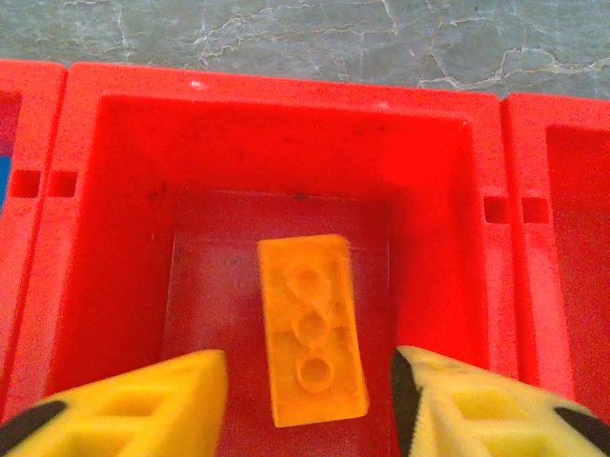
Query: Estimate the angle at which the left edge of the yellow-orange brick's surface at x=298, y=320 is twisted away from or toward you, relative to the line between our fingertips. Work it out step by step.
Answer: Normal (right, down, forward): (0.05, -0.23, -0.97)
Line between the fingertips: (1.00, -0.02, -0.01)
Result: 4 deg toward me.
